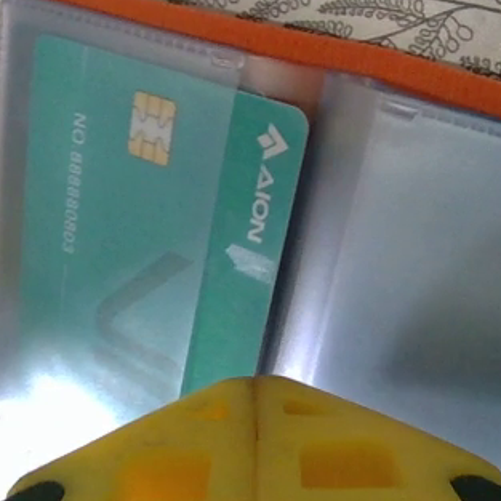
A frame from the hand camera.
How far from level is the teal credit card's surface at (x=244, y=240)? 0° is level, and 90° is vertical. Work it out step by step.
Normal (right, down, forward): [-0.47, 0.36, -0.81]
Up: [-0.47, 0.31, -0.83]
Result: 3 degrees
